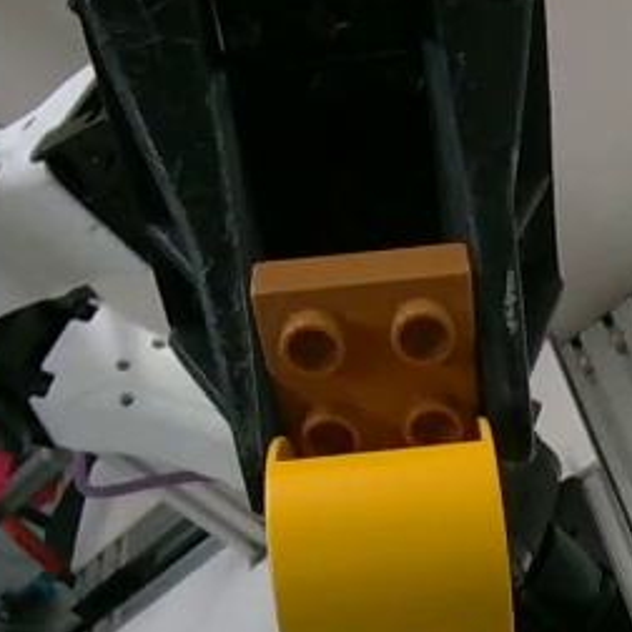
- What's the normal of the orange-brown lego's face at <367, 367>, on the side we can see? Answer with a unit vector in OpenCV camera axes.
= (-0.03, 0.29, -0.96)
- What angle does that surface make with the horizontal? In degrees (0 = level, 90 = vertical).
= 80 degrees.
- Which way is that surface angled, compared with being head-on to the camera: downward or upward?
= Down.
